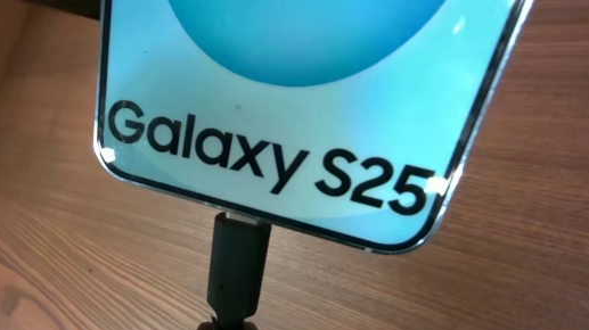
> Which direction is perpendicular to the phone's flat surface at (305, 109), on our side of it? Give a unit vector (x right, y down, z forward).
(-0.11, 0.14, -0.98)
